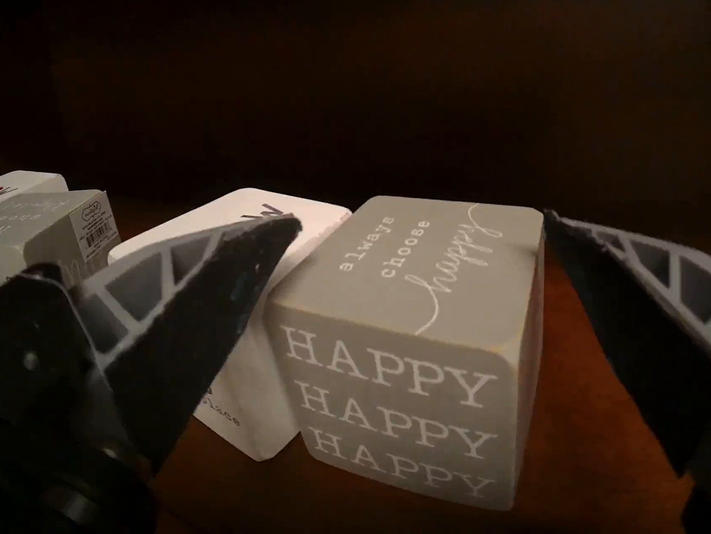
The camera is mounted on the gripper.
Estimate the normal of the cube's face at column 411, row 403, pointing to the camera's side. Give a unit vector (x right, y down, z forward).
[-0.43, 0.59, -0.68]
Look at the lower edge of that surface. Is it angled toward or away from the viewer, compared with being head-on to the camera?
Away
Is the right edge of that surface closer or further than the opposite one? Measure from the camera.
Closer
